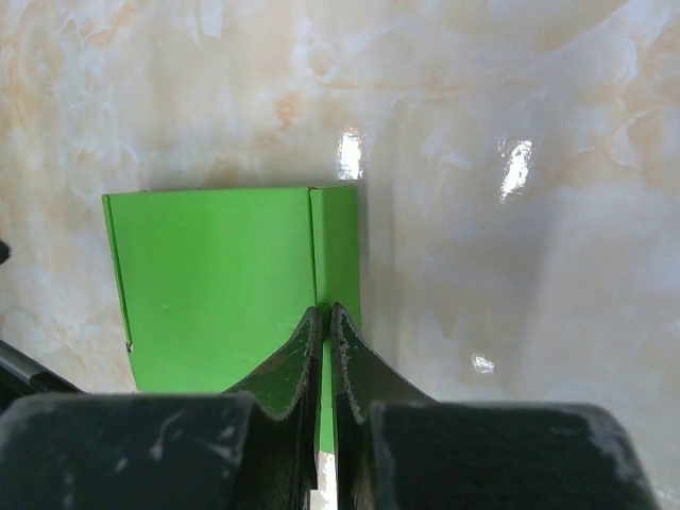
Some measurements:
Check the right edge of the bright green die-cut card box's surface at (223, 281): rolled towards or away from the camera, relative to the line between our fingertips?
Towards.
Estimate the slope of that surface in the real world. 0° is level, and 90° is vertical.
1 degree.
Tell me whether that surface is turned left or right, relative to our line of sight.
Left.
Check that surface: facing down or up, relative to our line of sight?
Down.
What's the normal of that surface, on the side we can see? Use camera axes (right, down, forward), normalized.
[-0.50, 0.20, -0.84]
